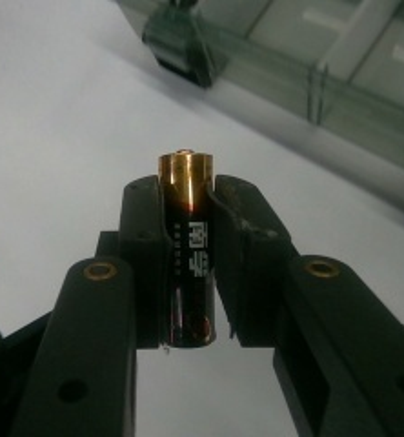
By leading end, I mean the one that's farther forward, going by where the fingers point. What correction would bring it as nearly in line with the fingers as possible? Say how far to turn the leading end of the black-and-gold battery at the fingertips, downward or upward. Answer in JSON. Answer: {"turn": "down", "degrees": 70}
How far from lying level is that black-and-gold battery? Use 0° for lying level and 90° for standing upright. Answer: 10 degrees
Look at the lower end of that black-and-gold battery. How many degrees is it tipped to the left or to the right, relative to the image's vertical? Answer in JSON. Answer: {"direction": "right", "degrees": 3}
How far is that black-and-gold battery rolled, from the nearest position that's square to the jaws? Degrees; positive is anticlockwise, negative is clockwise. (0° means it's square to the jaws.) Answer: 3
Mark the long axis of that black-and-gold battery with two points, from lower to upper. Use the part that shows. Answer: column 195, row 346 and column 185, row 150
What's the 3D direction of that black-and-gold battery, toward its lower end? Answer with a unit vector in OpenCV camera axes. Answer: [0.05, 1.00, -0.03]
